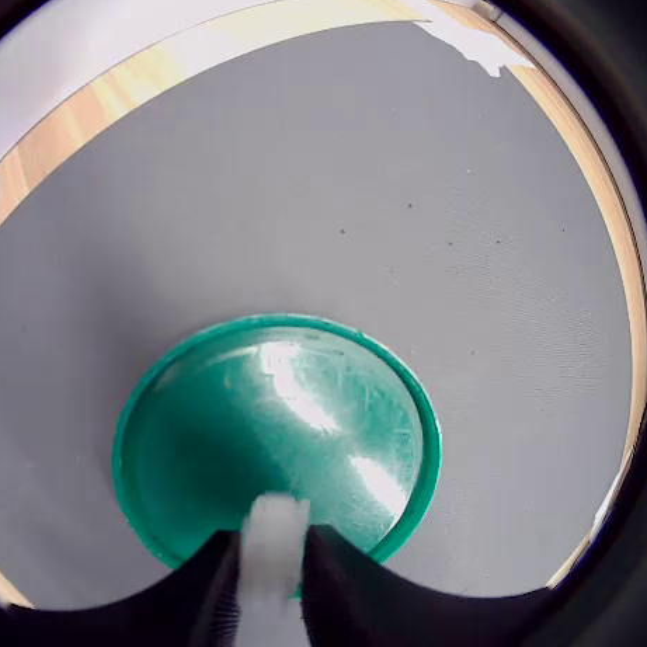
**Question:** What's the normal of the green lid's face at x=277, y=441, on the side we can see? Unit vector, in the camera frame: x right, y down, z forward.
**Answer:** [0.15, -0.01, -0.99]

